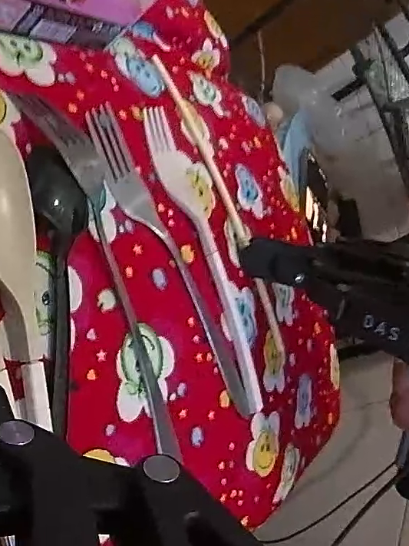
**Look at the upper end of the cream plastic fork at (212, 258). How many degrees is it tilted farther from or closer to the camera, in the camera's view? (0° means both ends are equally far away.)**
3° closer.

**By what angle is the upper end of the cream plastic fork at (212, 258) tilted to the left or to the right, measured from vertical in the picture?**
21° left.

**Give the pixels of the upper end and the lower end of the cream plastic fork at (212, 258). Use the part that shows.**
(144, 111) and (259, 412)

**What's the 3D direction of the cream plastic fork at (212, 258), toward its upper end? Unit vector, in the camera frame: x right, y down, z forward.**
[-0.39, -0.92, -0.06]

